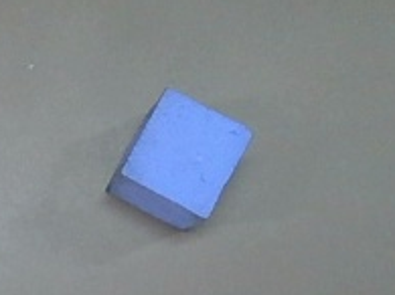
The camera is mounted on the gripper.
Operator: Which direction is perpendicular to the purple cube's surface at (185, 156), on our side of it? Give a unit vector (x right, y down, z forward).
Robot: [0.23, -0.20, -0.95]
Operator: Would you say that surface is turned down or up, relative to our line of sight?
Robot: up
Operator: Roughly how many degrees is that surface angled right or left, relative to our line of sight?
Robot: 13 degrees right
